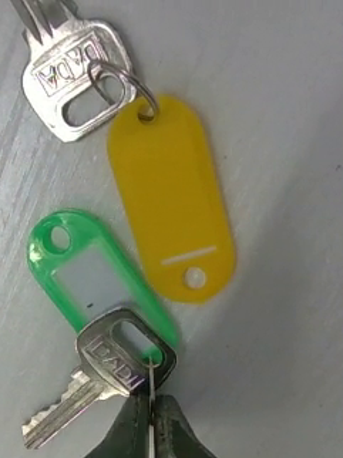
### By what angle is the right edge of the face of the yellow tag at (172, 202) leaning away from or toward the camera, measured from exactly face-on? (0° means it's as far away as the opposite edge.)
5 deg toward the camera

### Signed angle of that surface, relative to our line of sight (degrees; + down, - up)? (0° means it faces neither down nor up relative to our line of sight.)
10

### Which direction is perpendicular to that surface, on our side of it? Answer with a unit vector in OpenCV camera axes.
[-0.09, 0.21, -0.97]

